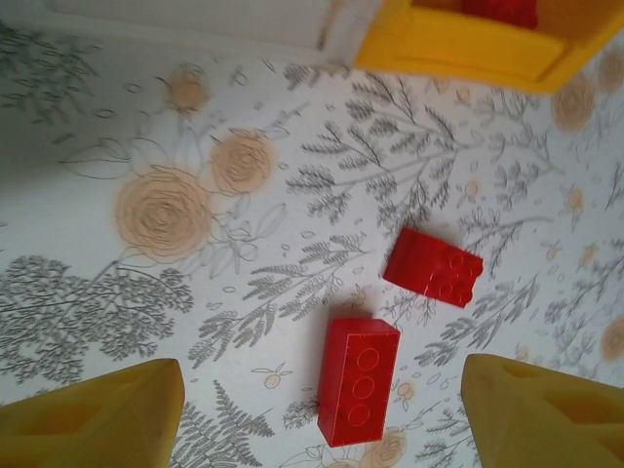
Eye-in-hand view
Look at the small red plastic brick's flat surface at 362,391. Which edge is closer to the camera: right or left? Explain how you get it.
Normal (right, down, forward): x=0.31, y=0.15, z=-0.94
Result: Left
